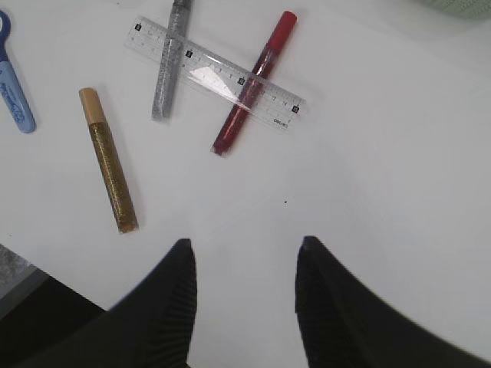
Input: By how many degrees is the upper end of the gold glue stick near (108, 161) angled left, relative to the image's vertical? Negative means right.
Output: 17
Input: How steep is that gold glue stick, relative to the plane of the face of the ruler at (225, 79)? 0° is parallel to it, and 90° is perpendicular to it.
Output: 3 degrees
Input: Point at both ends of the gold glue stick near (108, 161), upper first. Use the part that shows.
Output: (86, 88) and (129, 232)
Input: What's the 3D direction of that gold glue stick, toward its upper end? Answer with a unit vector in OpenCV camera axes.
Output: [-0.31, -0.95, 0.04]
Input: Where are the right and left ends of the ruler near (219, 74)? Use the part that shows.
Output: (298, 119) and (132, 24)
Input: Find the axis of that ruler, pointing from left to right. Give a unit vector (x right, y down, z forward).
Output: [0.85, 0.51, -0.10]
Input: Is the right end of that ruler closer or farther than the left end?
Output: Closer
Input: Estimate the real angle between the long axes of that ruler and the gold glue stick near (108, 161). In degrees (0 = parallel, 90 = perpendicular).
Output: 41 degrees
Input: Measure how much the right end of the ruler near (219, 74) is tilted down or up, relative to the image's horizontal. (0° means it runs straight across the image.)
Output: 30 degrees down
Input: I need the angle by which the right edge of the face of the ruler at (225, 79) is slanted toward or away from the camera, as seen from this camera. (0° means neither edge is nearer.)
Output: 12 degrees toward
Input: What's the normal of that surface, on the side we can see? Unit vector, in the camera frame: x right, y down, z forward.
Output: [-0.16, 0.07, -0.99]
